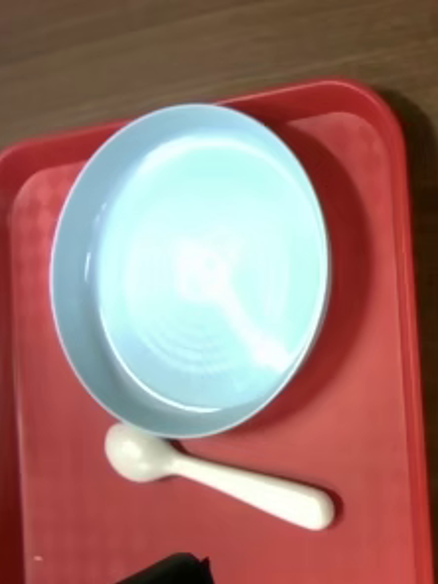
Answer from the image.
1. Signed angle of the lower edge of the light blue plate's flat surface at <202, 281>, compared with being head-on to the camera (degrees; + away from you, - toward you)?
-7
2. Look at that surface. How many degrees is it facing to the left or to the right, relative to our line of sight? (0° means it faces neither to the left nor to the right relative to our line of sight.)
41 degrees left
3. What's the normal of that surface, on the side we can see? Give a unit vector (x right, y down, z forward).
(-0.63, -0.08, -0.77)
